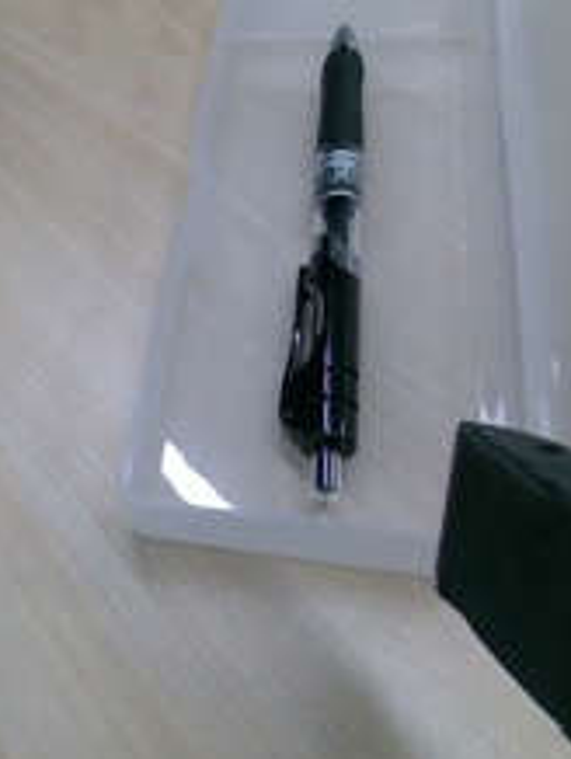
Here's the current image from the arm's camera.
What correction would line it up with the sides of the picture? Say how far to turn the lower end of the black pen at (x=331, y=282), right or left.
turn it 4 degrees right
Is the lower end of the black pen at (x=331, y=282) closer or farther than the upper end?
closer
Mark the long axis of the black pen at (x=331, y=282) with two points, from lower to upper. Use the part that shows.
(x=315, y=513) and (x=348, y=25)
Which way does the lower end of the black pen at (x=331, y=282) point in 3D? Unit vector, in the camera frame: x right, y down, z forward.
x=-0.08, y=0.84, z=-0.54
